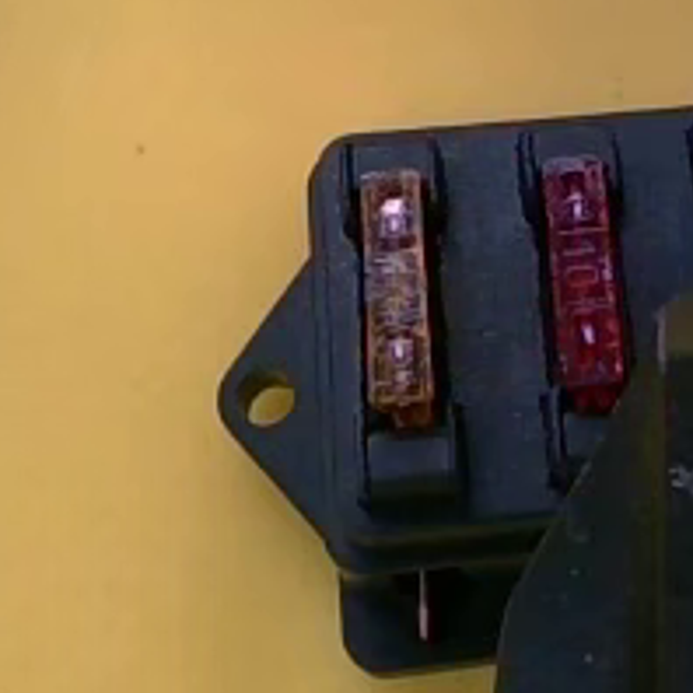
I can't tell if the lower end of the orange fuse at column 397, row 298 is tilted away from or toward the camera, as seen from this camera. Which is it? toward
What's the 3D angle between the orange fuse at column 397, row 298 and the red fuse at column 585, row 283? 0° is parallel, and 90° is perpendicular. 7 deg
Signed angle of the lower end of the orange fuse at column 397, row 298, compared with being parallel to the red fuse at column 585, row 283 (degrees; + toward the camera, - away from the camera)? 7
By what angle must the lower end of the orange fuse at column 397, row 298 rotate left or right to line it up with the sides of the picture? turn it left by 4 deg
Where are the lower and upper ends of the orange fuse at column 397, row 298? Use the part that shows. column 405, row 427 and column 388, row 171
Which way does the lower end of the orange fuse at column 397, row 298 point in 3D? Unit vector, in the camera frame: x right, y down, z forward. (0.05, 0.90, -0.42)
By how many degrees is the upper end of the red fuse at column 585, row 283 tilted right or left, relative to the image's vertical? left by 6 deg
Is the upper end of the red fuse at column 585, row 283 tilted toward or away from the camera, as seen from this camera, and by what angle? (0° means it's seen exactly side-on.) away by 20 deg
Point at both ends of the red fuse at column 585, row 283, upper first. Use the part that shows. column 572, row 156 and column 598, row 411
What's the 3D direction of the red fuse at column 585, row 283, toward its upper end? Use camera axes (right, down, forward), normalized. (-0.04, -0.95, 0.31)
